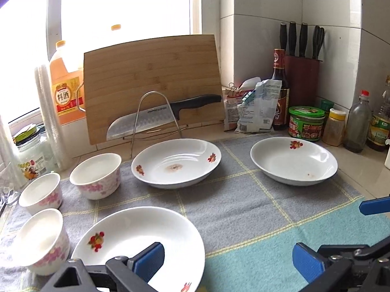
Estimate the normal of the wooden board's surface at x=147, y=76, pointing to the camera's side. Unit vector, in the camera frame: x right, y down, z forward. (0.21, 0.02, -0.98)
